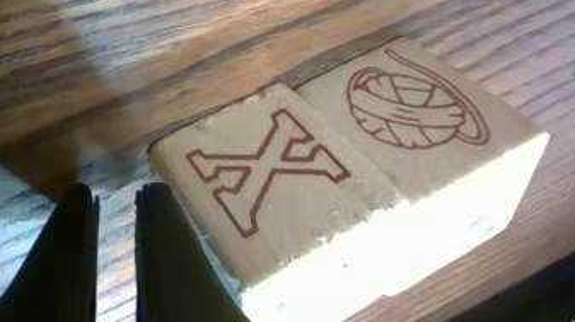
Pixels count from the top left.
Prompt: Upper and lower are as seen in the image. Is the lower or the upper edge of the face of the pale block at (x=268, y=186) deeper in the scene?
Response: Upper.

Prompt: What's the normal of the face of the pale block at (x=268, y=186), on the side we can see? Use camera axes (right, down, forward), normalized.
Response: (0.10, -0.57, -0.81)

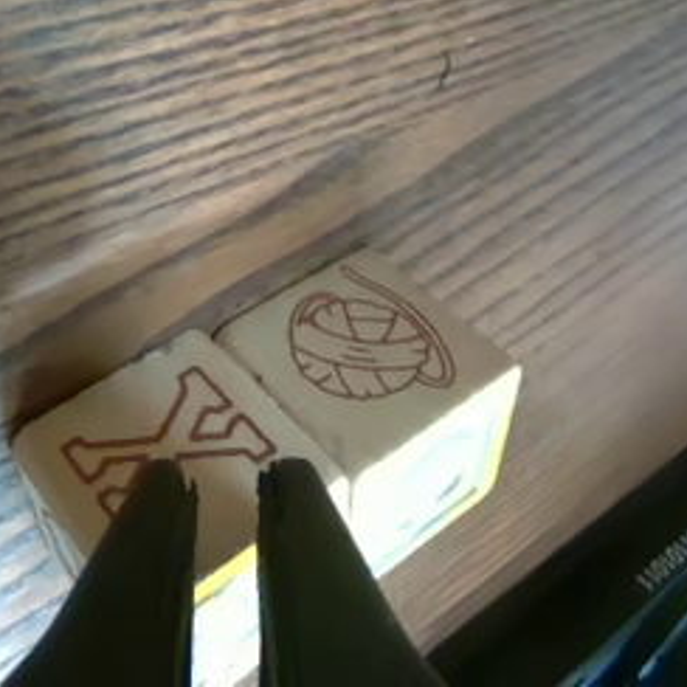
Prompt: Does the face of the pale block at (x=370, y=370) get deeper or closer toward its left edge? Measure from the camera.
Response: Closer.

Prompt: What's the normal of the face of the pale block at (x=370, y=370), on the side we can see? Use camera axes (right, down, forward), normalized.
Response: (0.09, -0.64, -0.76)

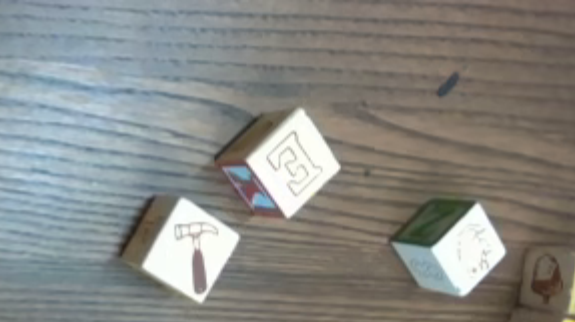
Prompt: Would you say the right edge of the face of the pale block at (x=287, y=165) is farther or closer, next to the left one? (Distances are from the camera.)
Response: Farther.

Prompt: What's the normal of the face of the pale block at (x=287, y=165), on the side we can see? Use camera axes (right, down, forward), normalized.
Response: (0.47, 0.01, -0.88)

